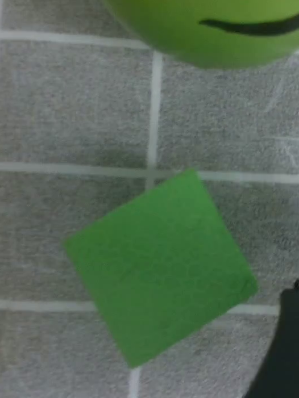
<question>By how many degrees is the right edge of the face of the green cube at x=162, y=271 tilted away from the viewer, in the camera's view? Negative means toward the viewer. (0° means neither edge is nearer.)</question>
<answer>-4</answer>
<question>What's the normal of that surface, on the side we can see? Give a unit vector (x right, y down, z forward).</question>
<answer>(-0.09, -0.10, -0.99)</answer>
